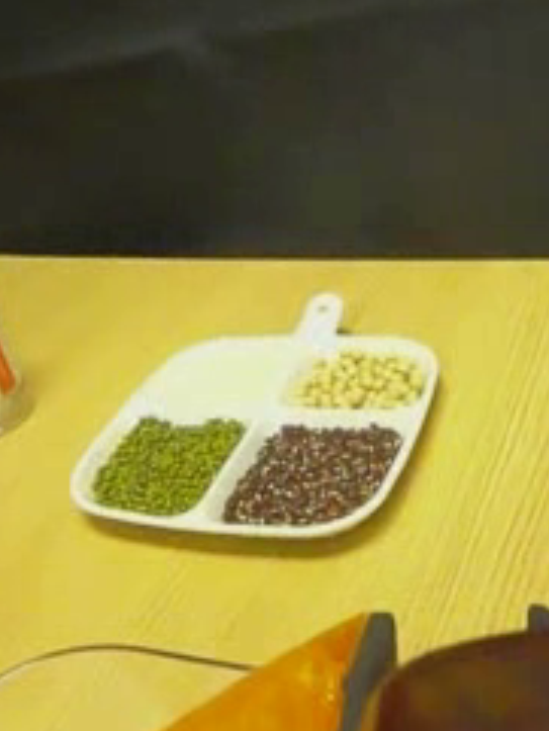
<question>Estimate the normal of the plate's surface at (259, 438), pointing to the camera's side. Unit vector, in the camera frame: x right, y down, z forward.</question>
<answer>[-0.24, -0.84, -0.49]</answer>
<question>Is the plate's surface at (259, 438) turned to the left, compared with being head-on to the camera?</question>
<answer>Yes.</answer>
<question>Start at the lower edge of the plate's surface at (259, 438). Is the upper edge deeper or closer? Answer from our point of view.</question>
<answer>Deeper.</answer>
